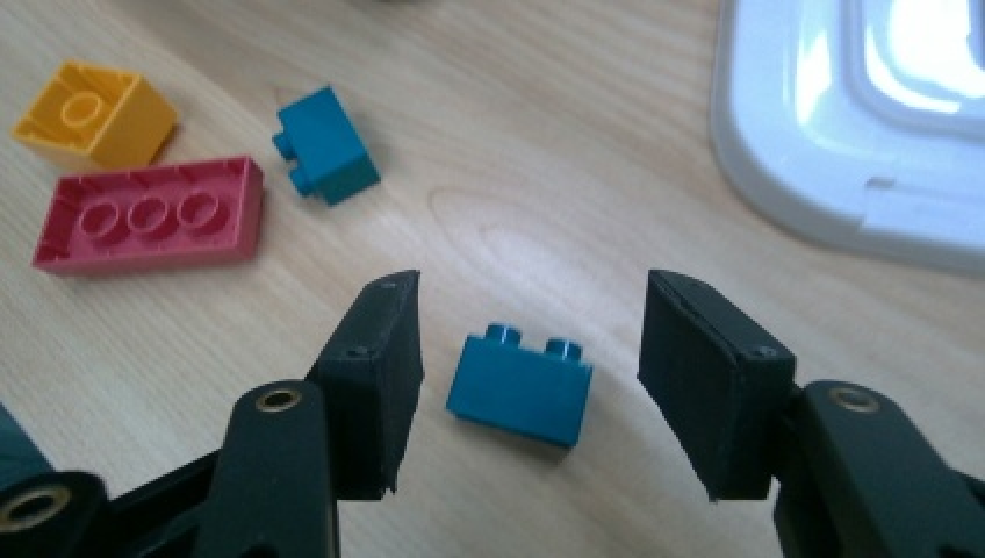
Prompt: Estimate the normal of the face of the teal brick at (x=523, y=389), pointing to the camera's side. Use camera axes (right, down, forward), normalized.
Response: [-0.09, -0.30, -0.95]

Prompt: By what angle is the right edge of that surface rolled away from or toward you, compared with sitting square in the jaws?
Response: Toward by 5°

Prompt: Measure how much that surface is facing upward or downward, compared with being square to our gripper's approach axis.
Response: Up by 35°

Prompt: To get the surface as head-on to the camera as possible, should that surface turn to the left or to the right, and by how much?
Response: Turn it right by 1°

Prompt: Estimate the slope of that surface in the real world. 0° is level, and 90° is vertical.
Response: 5°

